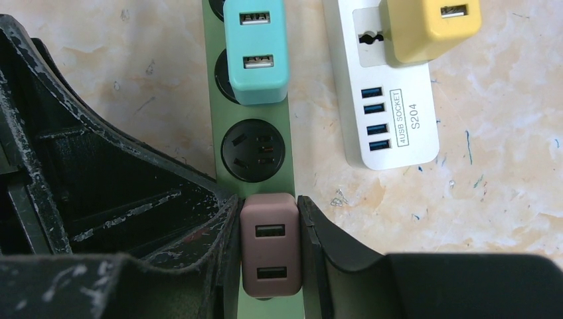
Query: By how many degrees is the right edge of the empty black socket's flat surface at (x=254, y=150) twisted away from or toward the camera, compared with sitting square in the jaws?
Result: Away by 1 degree
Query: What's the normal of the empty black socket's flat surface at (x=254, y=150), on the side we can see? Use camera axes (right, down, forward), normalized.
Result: (0.03, 0.01, -1.00)
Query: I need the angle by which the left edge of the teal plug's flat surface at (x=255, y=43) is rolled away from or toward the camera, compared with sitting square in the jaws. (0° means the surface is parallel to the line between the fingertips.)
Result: Toward by 2 degrees
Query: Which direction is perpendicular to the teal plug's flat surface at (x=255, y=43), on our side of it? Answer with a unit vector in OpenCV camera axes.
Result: (0.05, 0.03, -1.00)
